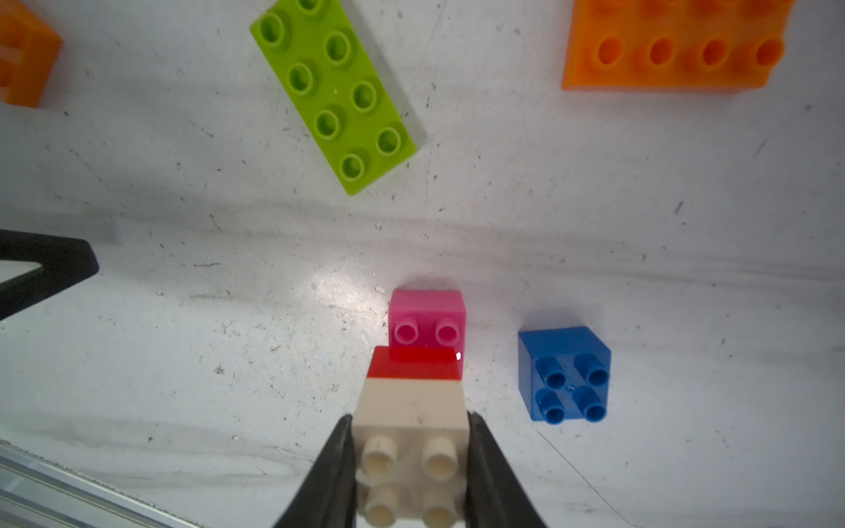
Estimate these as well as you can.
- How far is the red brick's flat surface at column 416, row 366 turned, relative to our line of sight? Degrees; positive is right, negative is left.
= 2
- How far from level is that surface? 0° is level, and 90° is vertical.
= 88°
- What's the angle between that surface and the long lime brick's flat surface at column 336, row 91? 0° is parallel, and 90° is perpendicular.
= 89°
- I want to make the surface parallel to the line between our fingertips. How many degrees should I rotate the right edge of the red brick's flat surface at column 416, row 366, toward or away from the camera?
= 0°
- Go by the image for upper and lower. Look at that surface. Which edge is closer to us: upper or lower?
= lower
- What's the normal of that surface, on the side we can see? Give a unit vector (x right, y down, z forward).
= (0.02, -0.97, -0.24)
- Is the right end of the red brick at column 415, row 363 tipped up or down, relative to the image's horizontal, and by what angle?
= 1° down
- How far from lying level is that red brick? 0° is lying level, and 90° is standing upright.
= 2°
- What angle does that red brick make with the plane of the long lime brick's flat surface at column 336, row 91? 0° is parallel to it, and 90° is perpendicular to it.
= 3°
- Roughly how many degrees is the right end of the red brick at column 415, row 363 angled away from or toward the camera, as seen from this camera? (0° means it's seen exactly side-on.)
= 1° away
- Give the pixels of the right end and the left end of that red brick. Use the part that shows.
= column 462, row 364 and column 367, row 362
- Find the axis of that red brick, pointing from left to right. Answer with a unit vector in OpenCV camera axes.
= (1.00, 0.01, 0.04)
